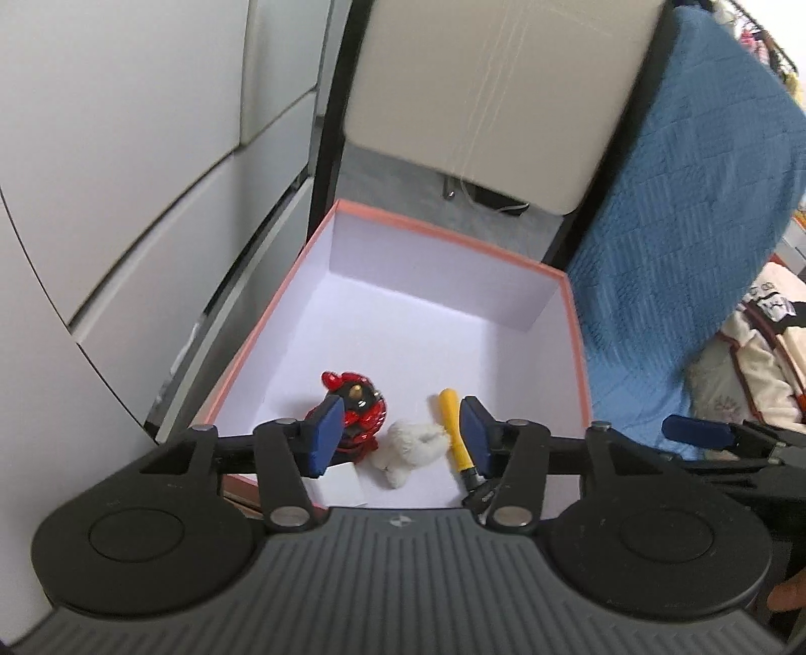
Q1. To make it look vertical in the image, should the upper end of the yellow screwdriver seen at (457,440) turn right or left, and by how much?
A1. Turn it right by 16 degrees.

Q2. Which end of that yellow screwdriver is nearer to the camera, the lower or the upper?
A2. The lower end.

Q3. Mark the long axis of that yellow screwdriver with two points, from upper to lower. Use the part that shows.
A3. (443,389) and (471,491)

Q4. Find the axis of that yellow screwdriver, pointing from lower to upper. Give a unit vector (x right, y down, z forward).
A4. [-0.21, -0.82, 0.54]

